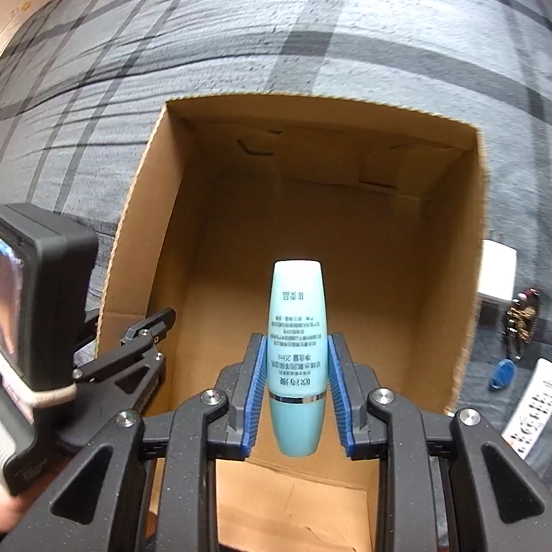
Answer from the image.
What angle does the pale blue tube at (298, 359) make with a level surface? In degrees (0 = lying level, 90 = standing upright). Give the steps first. Ends: lower (297, 456); upper (300, 260)
Axis, upper to lower (right, down, forward): [-0.02, 1.00, -0.04]
Up: [-0.21, -0.08, -0.97]
Result: 2 deg
